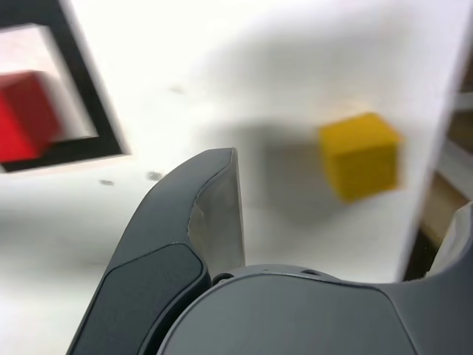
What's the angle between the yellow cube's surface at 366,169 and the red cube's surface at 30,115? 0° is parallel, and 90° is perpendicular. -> 86 degrees
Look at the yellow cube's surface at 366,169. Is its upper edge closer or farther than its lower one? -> Closer
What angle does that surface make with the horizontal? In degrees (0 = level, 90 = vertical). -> 3 degrees
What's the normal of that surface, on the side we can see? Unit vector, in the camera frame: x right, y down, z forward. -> [0.02, 0.52, -0.85]
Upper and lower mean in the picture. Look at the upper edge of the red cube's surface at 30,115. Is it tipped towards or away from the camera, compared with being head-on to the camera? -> Away
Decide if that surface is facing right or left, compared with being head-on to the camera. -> Right
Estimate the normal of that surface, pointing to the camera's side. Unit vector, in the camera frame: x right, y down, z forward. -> [0.99, -0.14, 0.02]
